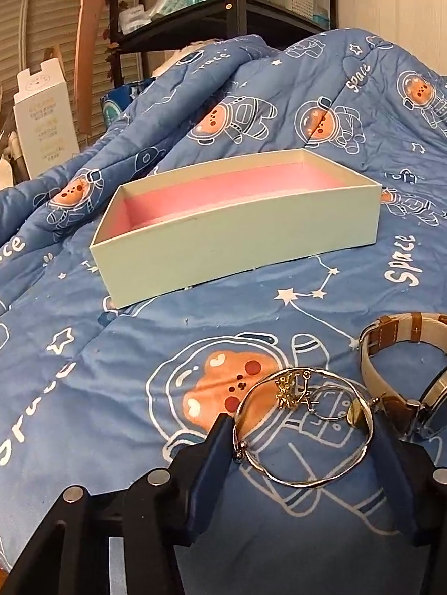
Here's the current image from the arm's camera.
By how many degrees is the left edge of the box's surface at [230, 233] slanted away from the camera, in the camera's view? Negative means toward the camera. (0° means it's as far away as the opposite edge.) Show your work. Normal (right, down, forward): (0.20, 0.56, -0.80)
Result: -12
